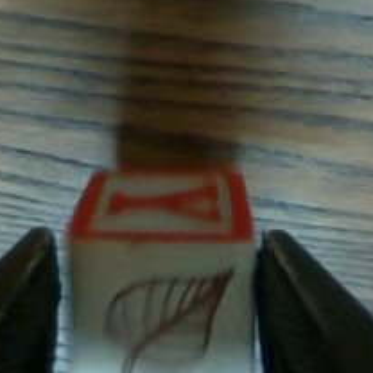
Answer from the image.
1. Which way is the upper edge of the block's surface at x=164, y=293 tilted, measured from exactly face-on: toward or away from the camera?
toward
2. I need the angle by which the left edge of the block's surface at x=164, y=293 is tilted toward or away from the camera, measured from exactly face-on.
toward by 2 degrees
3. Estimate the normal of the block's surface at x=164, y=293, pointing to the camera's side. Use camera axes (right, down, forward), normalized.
[0.06, 0.28, -0.96]
